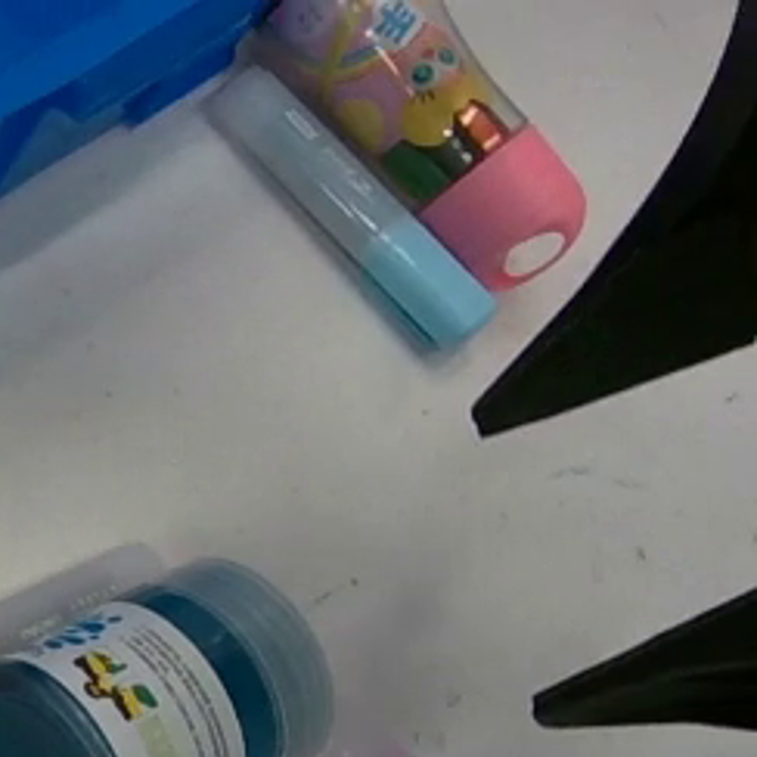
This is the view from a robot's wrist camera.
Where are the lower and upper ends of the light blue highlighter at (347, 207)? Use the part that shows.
(469, 336) and (225, 79)
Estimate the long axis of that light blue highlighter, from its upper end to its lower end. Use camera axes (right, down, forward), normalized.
[0.66, 0.75, 0.00]
